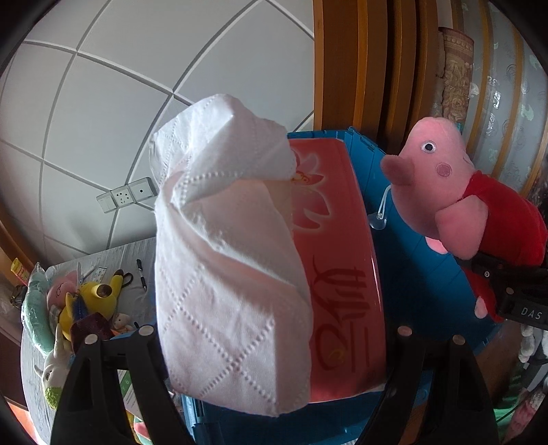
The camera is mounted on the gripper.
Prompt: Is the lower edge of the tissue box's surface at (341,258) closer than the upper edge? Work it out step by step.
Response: Normal (right, down, forward): (-0.11, -0.51, -0.85)
Result: yep

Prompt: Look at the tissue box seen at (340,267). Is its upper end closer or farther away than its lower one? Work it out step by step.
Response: Ends: upper (314,134); lower (349,400)
Axis, lower to upper (right, down, forward): (-0.02, -0.86, 0.51)
Result: farther away

